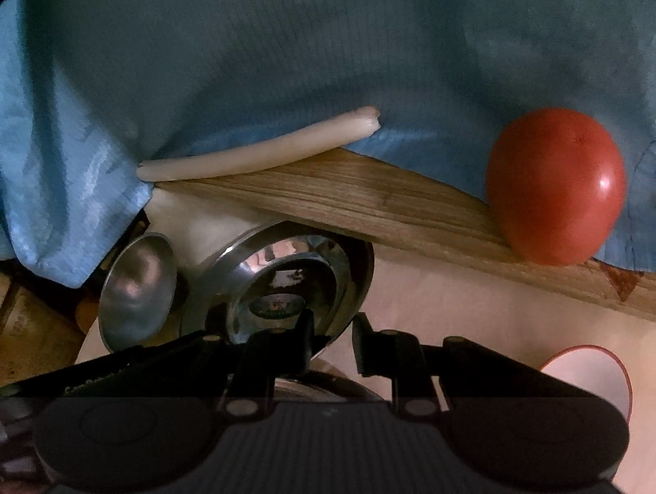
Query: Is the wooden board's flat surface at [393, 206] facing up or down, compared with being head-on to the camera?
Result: up
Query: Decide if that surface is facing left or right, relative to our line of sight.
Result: left
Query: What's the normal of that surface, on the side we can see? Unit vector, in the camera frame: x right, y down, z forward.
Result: x=-0.35, y=-0.36, z=-0.87
